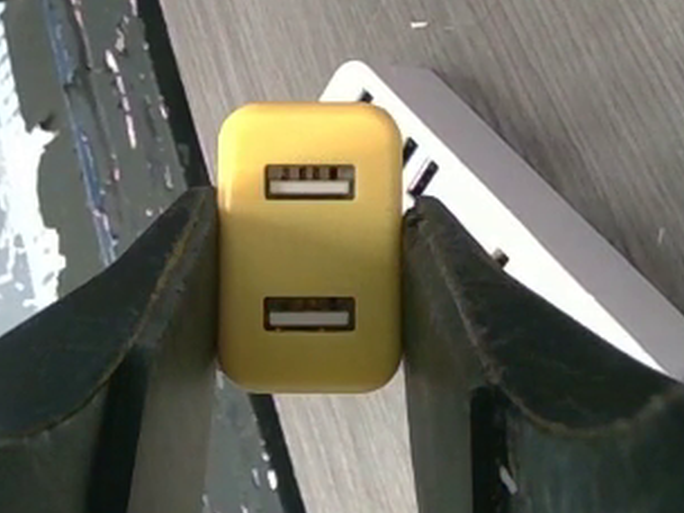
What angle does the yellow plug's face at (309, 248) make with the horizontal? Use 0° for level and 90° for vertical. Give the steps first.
Normal (right, down, forward): (0.02, 0.12, -0.99)
Up: (-0.70, 0.03, -0.71)
Result: 46°

